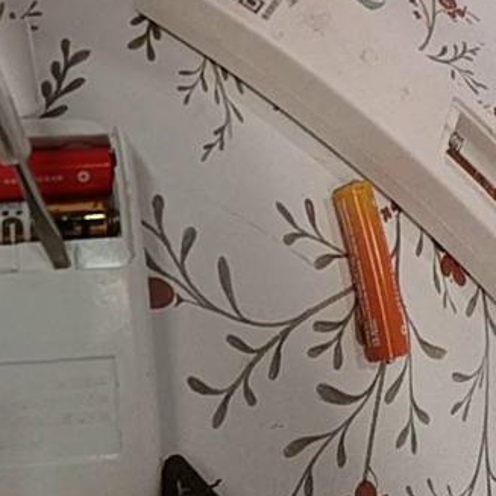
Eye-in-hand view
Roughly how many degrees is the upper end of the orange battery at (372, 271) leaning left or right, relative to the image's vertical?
left by 10 degrees

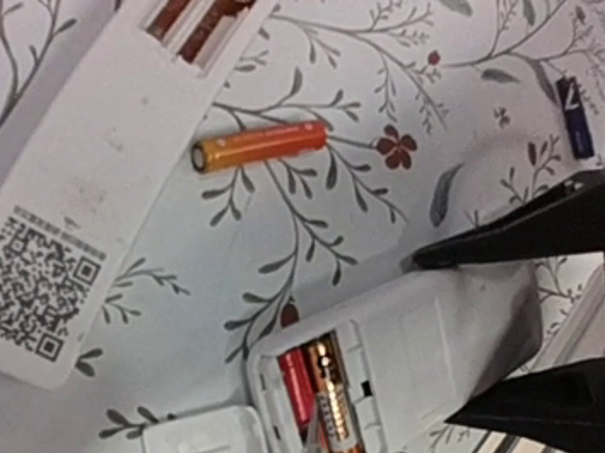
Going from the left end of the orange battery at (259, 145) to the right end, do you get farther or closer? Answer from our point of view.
farther

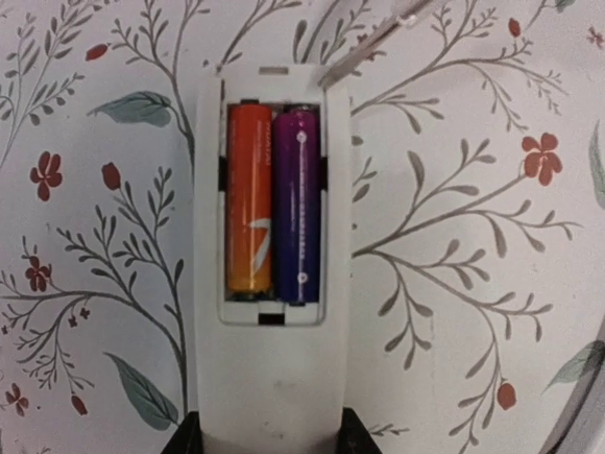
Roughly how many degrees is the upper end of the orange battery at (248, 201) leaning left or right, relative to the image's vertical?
0 degrees

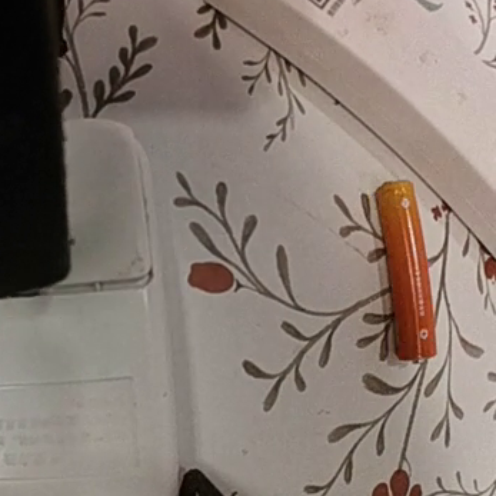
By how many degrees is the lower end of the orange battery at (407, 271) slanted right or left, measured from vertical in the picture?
right by 7 degrees

